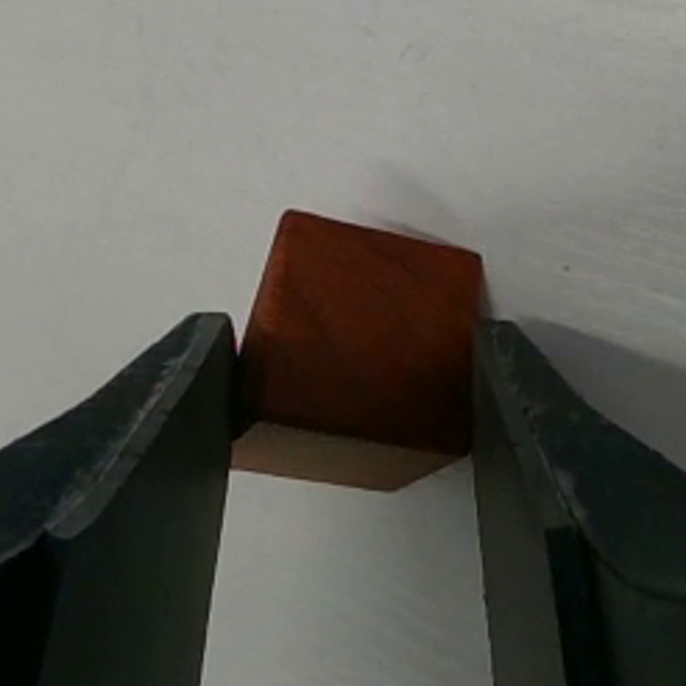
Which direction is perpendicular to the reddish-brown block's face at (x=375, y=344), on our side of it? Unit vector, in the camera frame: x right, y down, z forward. (0.20, -0.21, -0.96)
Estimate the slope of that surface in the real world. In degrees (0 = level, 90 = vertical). 51°
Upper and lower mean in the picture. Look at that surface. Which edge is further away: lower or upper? The upper edge
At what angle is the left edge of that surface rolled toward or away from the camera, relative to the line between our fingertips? Toward the camera by 14°
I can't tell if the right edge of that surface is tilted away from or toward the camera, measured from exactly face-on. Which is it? Away from the camera
